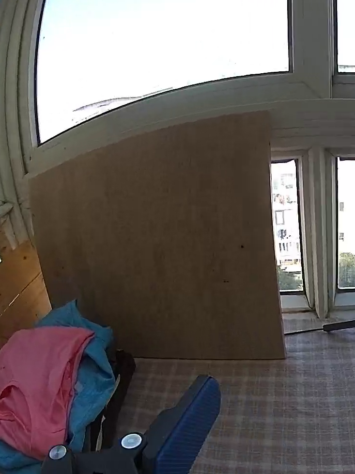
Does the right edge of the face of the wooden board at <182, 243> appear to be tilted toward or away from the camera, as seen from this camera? Toward the camera
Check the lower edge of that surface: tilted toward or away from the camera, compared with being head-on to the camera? Away from the camera
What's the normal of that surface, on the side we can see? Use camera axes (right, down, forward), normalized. (-0.42, 0.20, -0.89)
